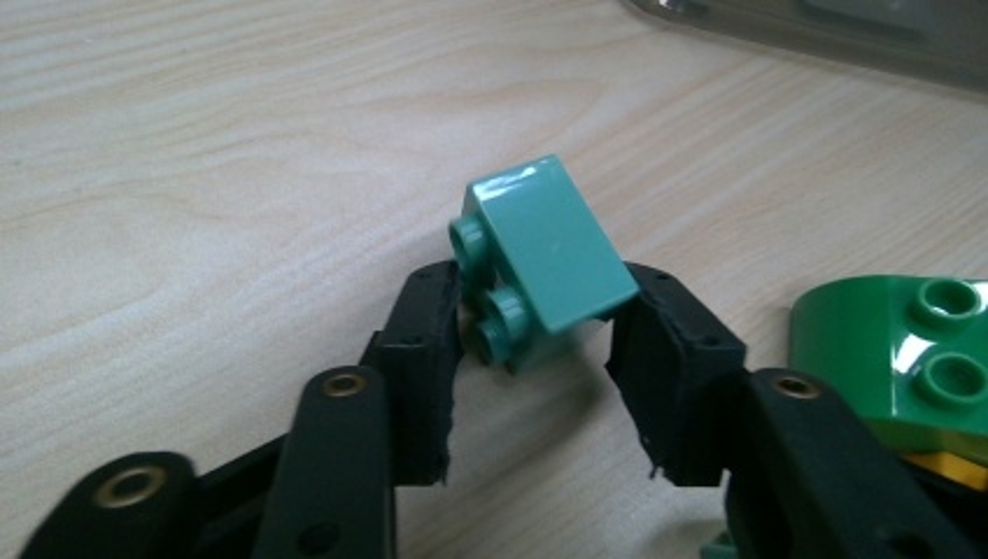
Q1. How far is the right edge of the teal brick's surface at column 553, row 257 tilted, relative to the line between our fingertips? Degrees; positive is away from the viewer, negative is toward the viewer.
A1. 9

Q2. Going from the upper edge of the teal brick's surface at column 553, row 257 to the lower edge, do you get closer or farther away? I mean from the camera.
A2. Closer

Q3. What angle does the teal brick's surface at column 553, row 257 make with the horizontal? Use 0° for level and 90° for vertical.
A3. 2 deg

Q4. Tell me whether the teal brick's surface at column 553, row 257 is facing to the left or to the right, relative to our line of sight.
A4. To the right

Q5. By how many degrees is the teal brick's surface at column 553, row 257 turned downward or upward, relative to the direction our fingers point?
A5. Upward by 44 deg

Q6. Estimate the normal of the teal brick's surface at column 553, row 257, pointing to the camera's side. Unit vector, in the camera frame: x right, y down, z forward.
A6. (0.15, -0.44, -0.89)

